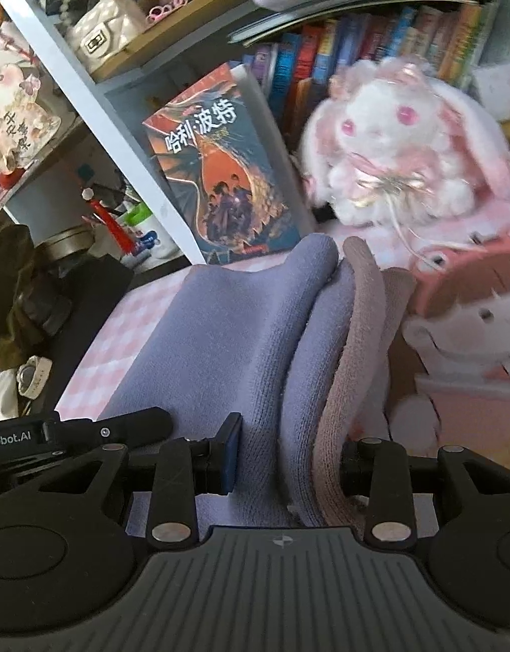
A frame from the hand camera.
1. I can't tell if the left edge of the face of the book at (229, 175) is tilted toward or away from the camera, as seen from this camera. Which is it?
away
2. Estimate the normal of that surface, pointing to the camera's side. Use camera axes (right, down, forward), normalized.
x=-0.55, y=0.55, z=-0.63
